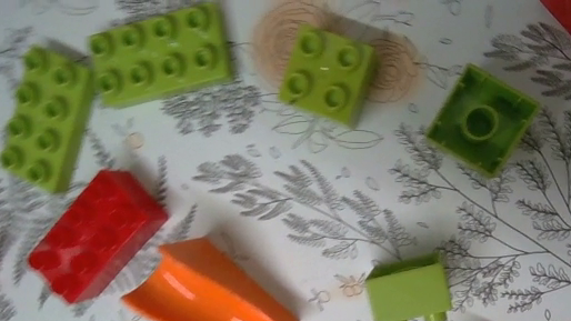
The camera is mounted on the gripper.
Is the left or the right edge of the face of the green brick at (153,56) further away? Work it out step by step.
Normal (right, down, forward): (-0.32, -0.10, -0.94)
Result: left
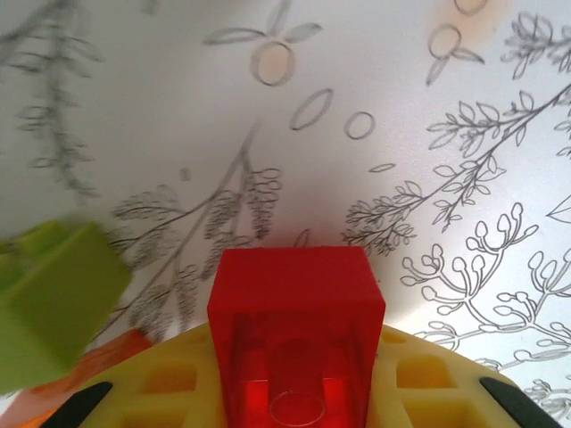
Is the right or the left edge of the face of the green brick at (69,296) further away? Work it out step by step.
Normal (right, down, forward): (0.93, -0.32, -0.21)
Result: right
